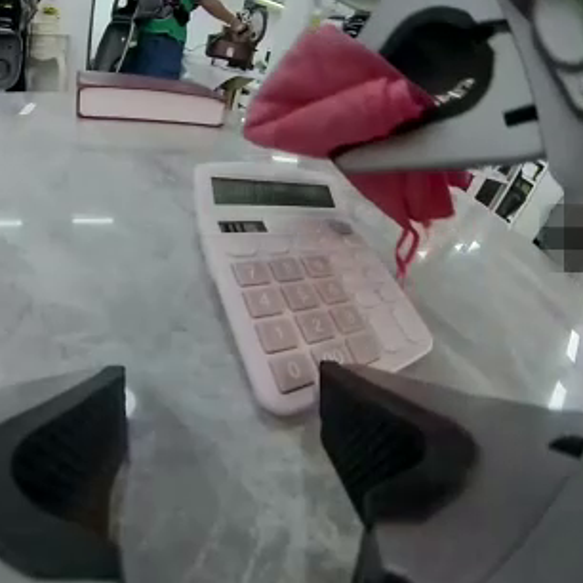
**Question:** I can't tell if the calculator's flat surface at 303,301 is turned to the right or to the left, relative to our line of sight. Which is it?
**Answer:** To the right

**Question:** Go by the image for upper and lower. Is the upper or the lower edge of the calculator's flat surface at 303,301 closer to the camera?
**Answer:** The lower edge

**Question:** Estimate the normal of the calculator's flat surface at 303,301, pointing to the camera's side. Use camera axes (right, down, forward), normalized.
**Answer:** [0.40, -0.56, -0.73]

